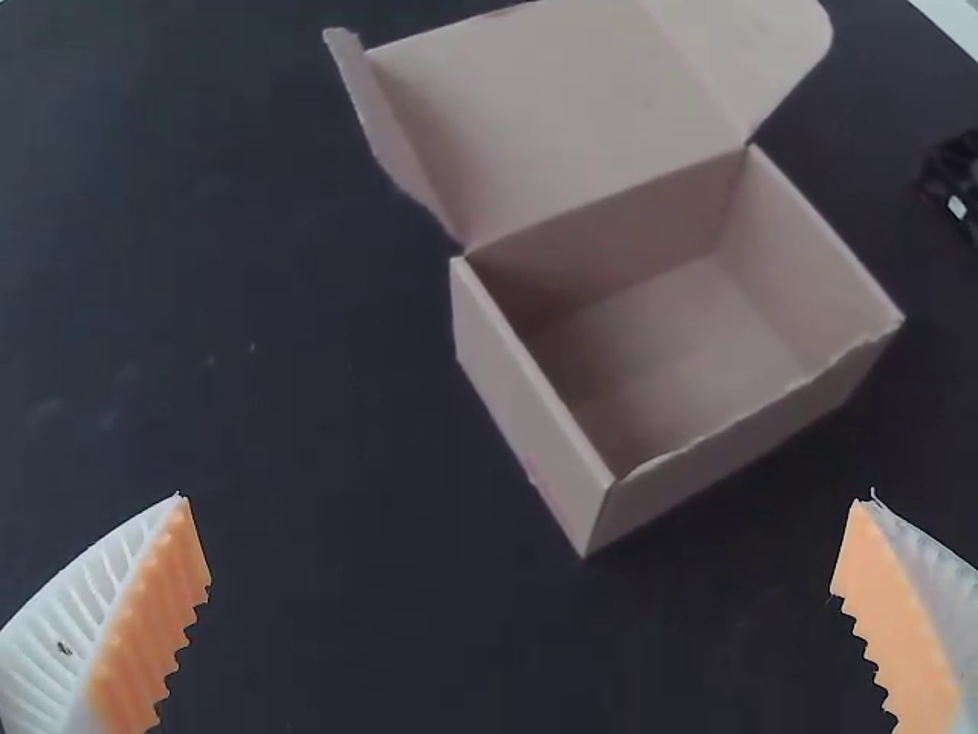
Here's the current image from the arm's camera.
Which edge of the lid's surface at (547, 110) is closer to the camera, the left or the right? The left edge.
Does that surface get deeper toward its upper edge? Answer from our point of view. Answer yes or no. Yes.
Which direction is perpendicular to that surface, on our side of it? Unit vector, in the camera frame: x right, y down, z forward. x=0.09, y=-0.31, z=-0.95
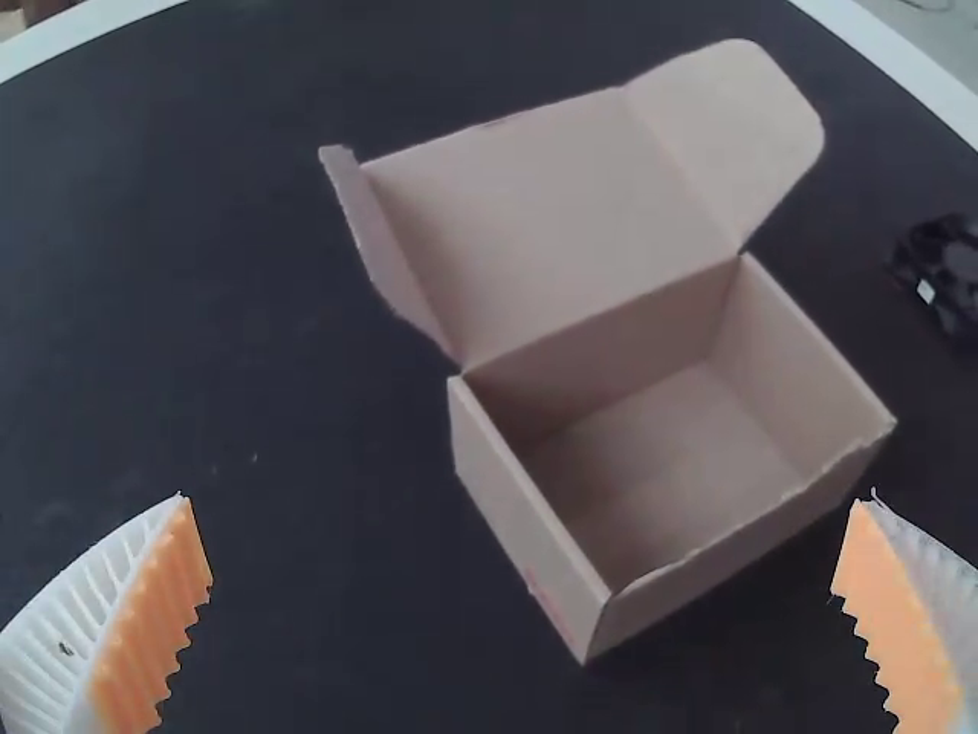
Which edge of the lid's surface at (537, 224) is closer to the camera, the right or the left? The left edge.
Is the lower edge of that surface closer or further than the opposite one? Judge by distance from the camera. Closer.
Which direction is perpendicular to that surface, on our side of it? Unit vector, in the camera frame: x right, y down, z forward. x=0.09, y=-0.42, z=-0.90
